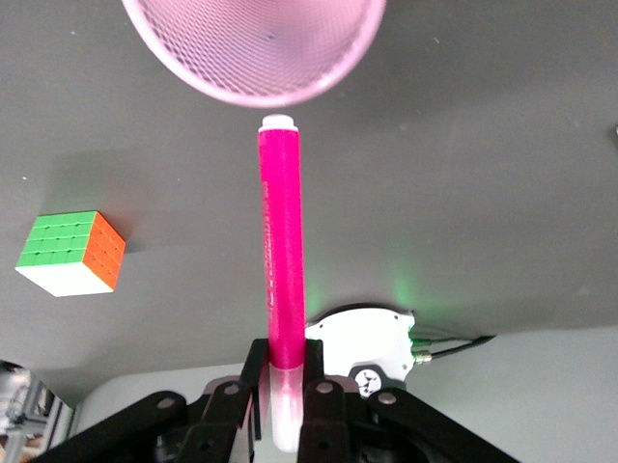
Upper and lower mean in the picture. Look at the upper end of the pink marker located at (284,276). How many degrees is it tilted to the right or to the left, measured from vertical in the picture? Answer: To the left by 2°.
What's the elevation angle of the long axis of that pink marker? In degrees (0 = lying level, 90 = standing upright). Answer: 41°.
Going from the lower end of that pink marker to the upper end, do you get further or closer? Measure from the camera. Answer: Closer.
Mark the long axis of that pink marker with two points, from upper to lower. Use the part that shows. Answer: (280,115) and (289,451)
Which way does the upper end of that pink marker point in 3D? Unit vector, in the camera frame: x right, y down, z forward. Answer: (-0.01, -0.97, -0.24)
